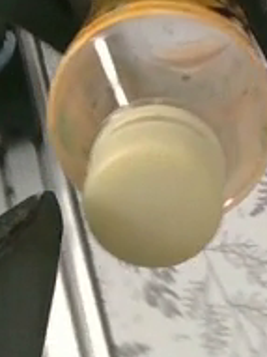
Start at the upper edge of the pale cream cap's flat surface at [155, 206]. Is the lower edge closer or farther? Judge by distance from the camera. Farther
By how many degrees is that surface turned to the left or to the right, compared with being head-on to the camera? Left by 4°
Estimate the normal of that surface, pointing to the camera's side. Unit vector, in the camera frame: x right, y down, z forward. x=-0.09, y=0.38, z=-0.92
